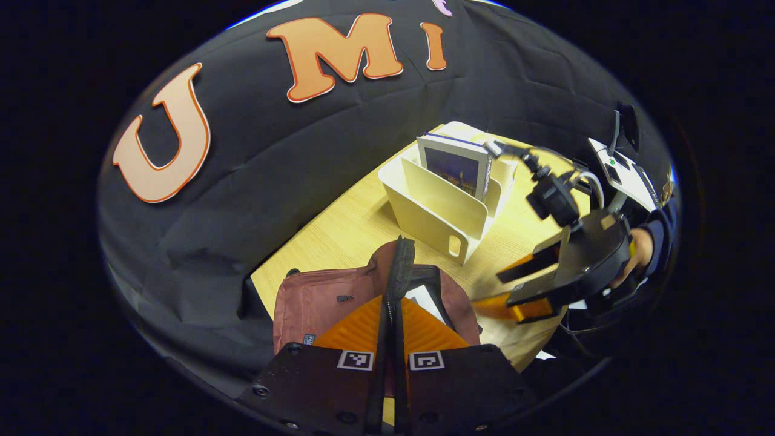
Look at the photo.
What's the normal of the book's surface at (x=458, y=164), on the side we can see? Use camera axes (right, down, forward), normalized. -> x=-0.71, y=0.62, z=-0.34
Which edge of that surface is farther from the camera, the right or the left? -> the left edge
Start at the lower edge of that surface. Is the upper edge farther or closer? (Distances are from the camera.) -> closer
